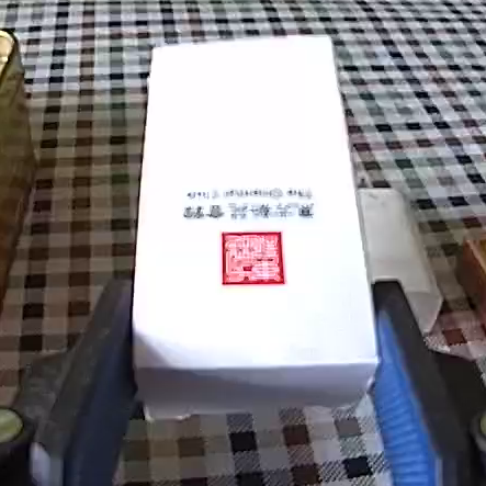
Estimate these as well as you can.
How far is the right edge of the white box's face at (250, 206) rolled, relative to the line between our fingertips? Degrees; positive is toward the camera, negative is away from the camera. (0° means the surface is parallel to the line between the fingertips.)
0

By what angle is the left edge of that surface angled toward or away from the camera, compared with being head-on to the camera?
1 deg toward

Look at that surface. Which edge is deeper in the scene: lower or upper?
Upper

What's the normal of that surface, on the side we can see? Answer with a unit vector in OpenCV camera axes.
[0.00, -0.48, -0.88]

